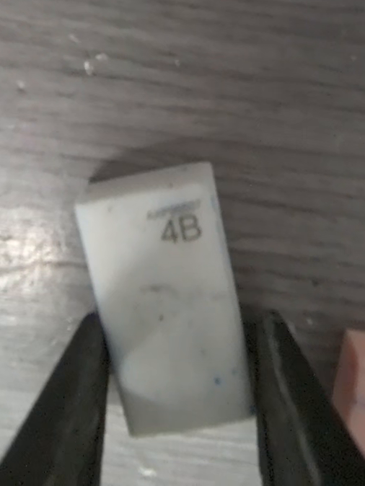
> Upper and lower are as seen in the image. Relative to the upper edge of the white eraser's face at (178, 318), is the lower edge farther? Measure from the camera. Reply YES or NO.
YES
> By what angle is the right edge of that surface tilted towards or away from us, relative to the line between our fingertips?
2° away.
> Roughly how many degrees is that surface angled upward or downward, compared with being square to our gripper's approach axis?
25° up.
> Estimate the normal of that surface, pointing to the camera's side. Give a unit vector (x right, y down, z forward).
(0.01, 0.36, -0.93)
